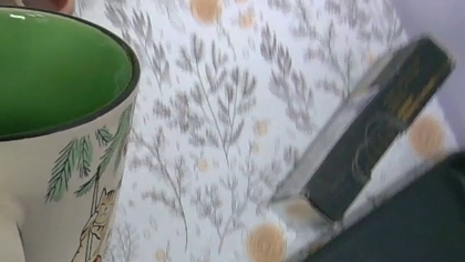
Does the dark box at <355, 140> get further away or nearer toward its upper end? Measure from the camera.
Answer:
further away
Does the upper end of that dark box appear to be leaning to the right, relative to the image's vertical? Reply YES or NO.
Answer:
YES
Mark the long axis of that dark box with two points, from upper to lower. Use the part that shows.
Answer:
<428, 37> and <296, 226>
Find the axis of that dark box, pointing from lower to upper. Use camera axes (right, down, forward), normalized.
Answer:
[0.48, -0.71, 0.51]
